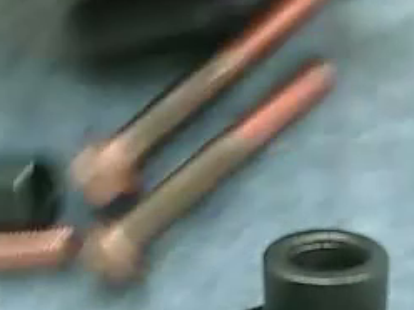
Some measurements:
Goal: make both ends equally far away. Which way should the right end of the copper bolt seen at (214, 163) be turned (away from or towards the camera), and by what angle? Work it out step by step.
Ends: right (332, 64); left (89, 267)
Axis, left to right (right, down, forward): (0.76, -0.65, -0.08)
Result: turn it 5 degrees away from the camera
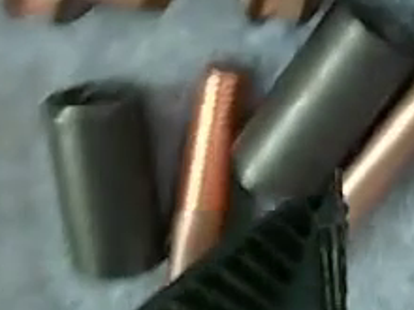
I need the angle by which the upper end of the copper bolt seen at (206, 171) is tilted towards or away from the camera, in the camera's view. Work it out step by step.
Ends: upper (225, 66); lower (186, 281)
Axis, lower to upper (right, down, forward): (0.15, -0.92, -0.35)
Result: 22 degrees towards
